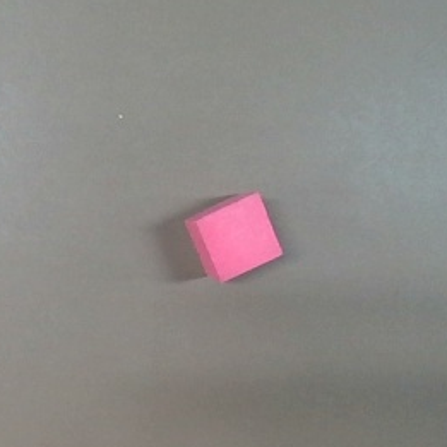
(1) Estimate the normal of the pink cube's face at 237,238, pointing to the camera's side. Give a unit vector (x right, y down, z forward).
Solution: [0.17, 0.01, -0.99]
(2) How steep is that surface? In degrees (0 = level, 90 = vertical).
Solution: 2 degrees
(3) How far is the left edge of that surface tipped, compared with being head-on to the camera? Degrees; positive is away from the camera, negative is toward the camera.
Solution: -11
